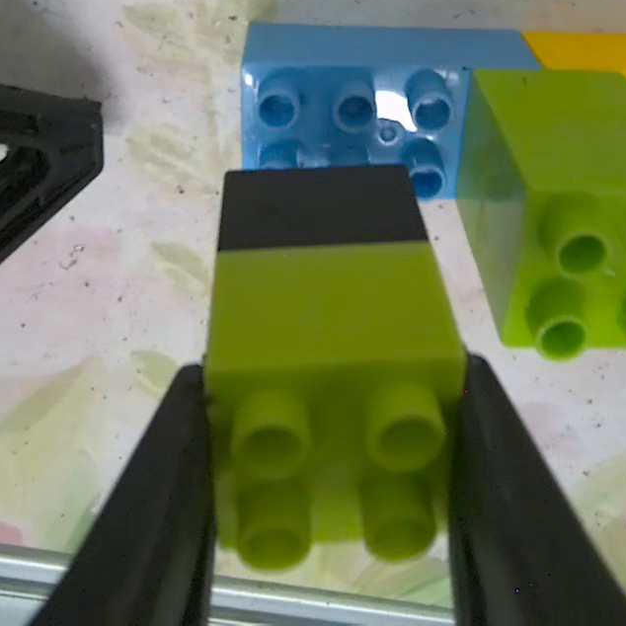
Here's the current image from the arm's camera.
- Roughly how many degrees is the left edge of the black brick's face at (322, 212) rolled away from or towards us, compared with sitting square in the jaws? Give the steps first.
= Normal (right, down, forward): x=-0.02, y=-0.68, z=-0.73
Line between the fingertips: x=1.00, y=0.01, z=-0.01
Result: Away by 1 degree
